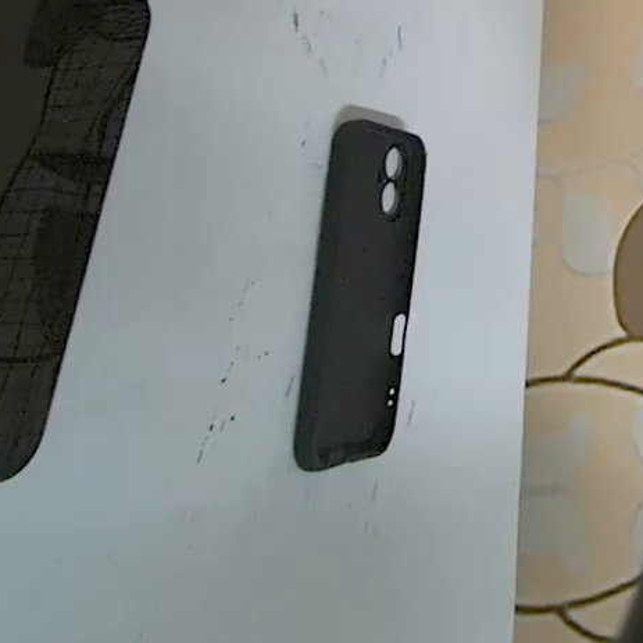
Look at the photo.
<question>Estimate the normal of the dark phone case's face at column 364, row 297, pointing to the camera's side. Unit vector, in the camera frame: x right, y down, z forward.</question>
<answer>[0.85, 0.01, -0.53]</answer>
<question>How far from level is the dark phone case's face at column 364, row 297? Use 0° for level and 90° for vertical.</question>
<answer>1 degree</answer>
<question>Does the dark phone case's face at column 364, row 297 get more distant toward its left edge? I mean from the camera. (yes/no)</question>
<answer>no</answer>
